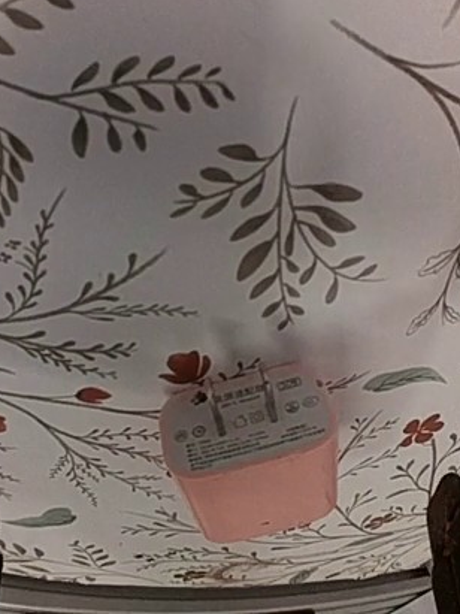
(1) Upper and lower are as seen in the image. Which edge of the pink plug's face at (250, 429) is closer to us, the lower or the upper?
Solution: the lower edge
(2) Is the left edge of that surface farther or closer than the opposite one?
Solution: farther
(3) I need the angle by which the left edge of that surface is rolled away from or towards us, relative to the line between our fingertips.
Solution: away from us by 9°
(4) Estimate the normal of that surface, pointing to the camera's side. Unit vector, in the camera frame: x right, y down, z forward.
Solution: (-0.15, -0.72, -0.68)
